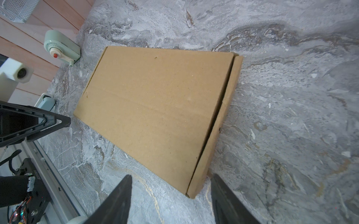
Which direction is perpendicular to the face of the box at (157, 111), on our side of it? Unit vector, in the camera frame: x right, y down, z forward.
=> x=-0.37, y=-0.26, z=-0.89
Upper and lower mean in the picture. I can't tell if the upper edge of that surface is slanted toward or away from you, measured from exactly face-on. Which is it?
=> away from me
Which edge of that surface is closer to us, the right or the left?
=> the right edge
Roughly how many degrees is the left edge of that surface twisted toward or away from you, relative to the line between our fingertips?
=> 26° away from me
